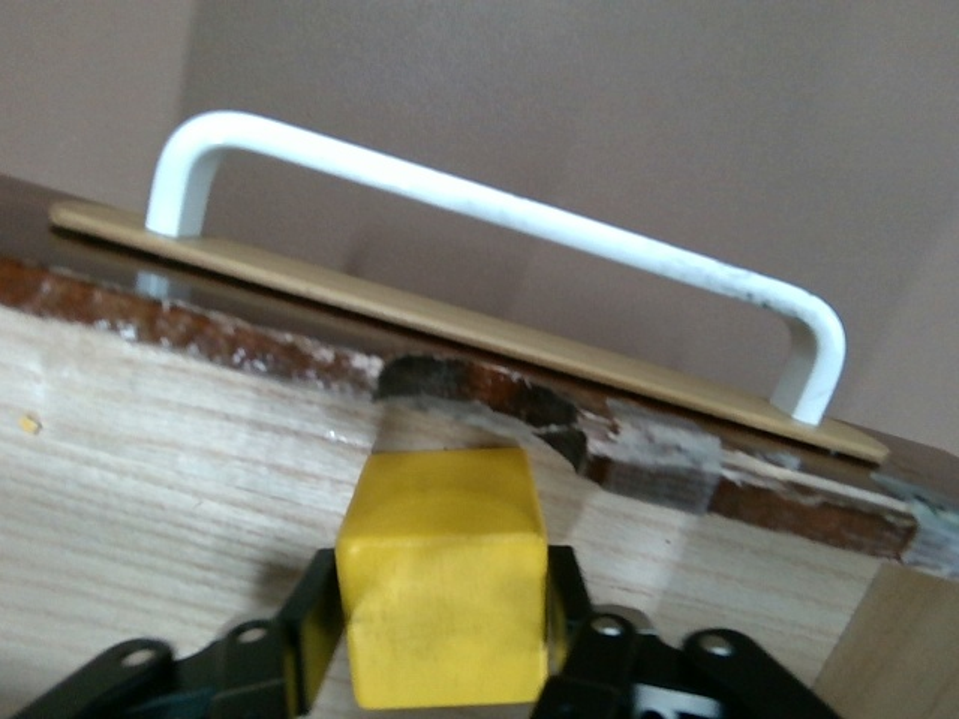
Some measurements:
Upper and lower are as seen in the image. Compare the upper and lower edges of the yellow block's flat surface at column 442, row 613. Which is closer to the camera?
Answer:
Upper
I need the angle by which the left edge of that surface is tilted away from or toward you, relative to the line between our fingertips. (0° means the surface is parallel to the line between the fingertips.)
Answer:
0 degrees
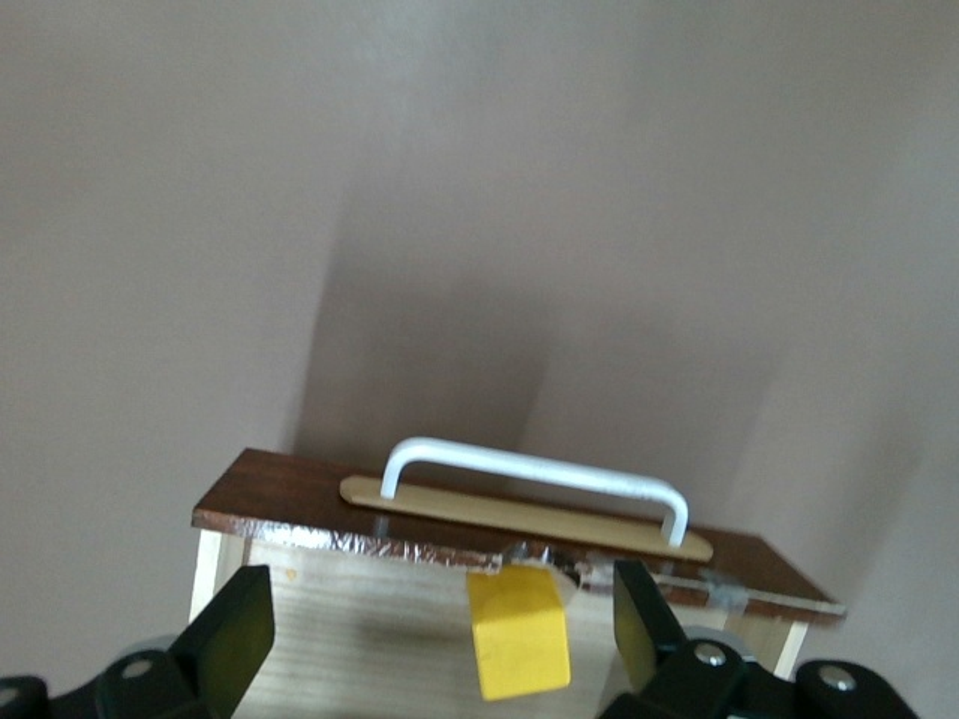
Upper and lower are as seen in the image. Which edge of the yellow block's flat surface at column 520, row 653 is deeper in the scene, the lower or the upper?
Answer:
Lower
